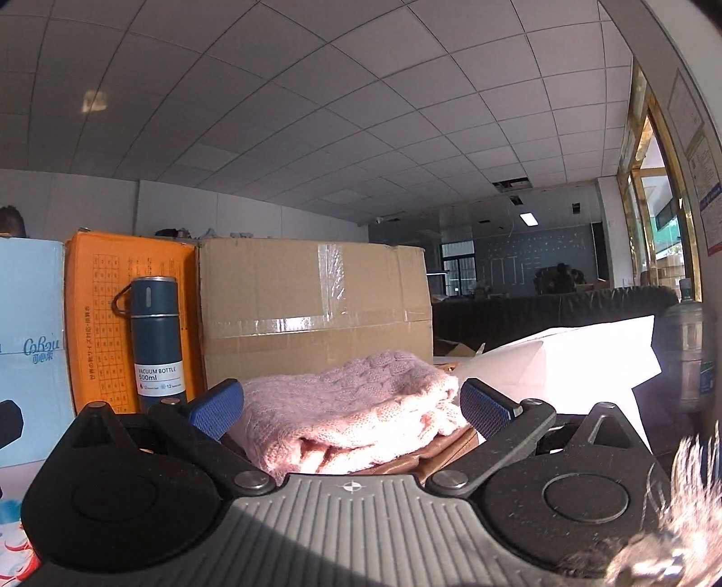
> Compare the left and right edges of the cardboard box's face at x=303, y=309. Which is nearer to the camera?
Left.
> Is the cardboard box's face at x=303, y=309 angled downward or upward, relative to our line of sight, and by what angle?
Up by 5 degrees.
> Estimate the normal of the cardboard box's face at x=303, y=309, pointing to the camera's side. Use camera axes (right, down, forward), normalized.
(0.54, -0.12, -0.83)
